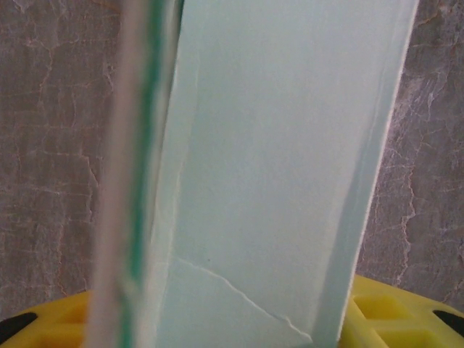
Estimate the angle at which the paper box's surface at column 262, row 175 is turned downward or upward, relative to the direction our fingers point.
24 degrees upward
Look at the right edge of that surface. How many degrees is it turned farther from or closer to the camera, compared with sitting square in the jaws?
0 degrees
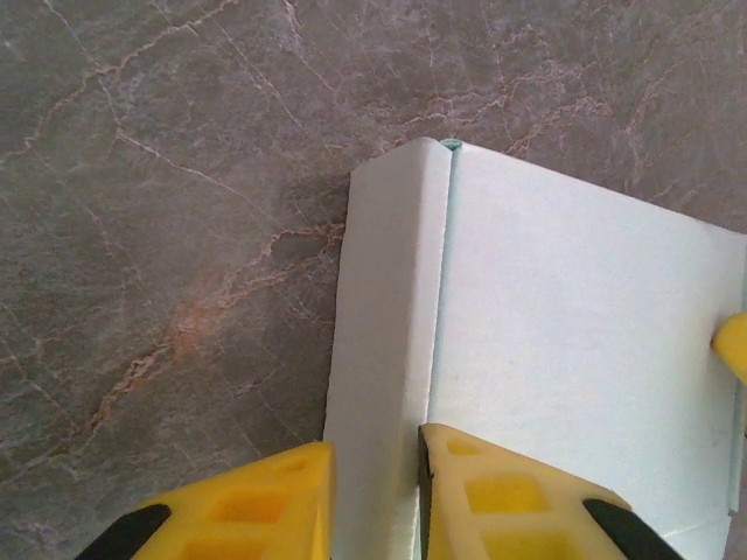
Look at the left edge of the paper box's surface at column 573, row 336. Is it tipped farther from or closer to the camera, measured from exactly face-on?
closer to the camera
